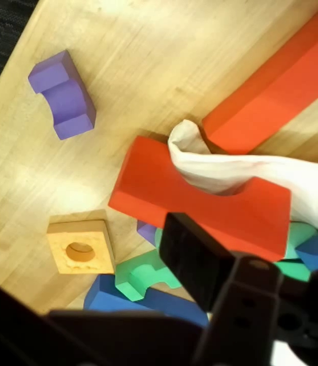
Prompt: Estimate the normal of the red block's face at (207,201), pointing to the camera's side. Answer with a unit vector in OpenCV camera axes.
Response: x=0.35, y=-0.49, z=-0.80

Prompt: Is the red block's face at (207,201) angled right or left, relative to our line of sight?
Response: Right

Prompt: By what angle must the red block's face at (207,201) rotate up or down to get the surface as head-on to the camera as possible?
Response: Turn it 30° down

